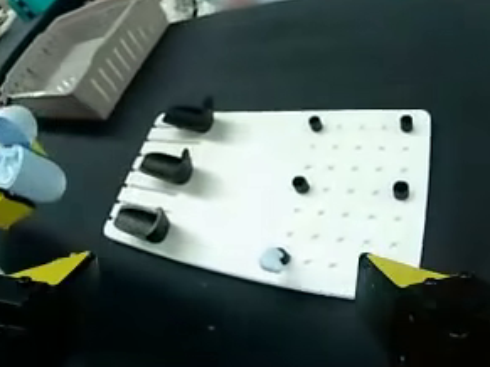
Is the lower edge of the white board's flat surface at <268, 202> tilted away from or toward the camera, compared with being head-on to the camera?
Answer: toward
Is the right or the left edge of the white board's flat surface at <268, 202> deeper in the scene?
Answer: left
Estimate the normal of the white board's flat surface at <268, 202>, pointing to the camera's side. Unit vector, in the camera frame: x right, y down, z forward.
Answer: x=-0.40, y=-0.46, z=-0.79
